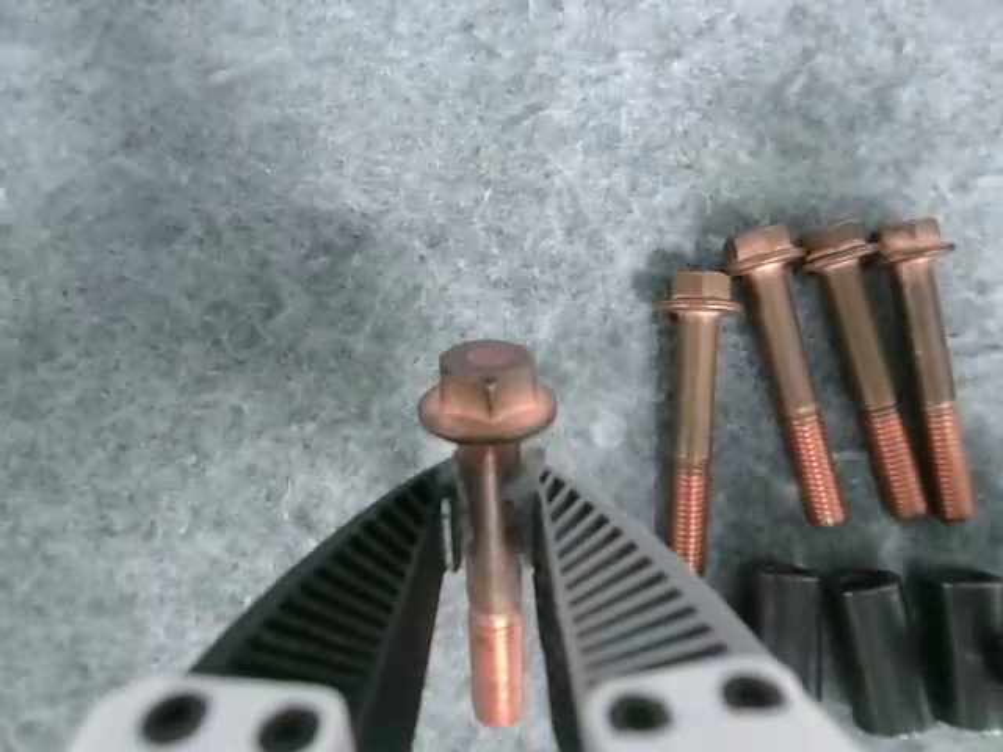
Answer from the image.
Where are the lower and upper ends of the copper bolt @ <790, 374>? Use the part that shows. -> <828, 525> and <755, 228>
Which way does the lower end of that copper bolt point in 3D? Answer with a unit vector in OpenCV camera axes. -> x=0.23, y=0.97, z=-0.01
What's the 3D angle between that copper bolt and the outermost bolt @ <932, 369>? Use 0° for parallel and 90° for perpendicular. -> 3 degrees
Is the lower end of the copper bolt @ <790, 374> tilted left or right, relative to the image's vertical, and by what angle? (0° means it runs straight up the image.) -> 14 degrees right
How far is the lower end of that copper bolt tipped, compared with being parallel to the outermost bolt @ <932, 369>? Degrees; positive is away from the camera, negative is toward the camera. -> 1
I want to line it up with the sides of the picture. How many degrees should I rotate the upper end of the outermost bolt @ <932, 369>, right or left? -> Turn it 10 degrees right
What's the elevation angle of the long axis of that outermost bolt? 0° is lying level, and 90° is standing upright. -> 6 degrees
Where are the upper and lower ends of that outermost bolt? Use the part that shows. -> <905, 222> and <959, 520>
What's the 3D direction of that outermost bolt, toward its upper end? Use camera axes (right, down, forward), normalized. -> x=-0.17, y=-0.98, z=0.01
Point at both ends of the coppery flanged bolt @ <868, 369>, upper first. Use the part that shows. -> <829, 226> and <909, 517>
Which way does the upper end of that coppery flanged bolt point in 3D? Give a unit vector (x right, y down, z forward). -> x=-0.26, y=-0.96, z=0.00
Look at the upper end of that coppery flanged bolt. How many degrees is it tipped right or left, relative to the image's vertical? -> 15 degrees left
